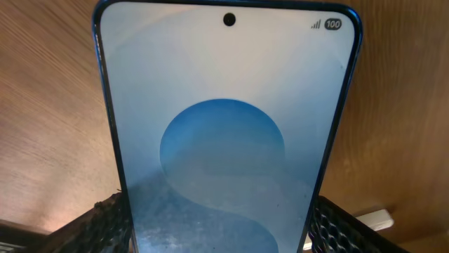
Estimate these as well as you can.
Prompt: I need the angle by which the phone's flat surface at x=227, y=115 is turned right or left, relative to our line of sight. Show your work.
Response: Normal (right, down, forward): [0.00, 0.40, -0.92]
Result: 1 degree right

